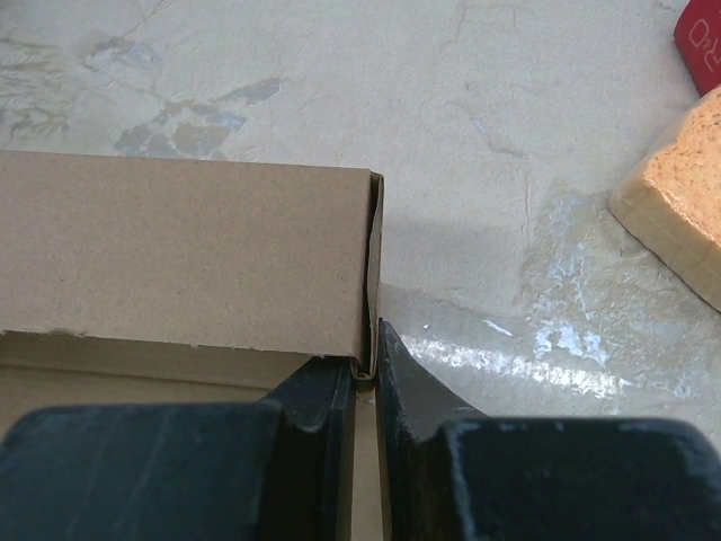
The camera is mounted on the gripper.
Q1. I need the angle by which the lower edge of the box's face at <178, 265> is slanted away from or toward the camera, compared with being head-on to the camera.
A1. 25° toward

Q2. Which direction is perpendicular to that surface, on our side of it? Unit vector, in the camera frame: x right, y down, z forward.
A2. x=-0.02, y=-0.38, z=-0.93

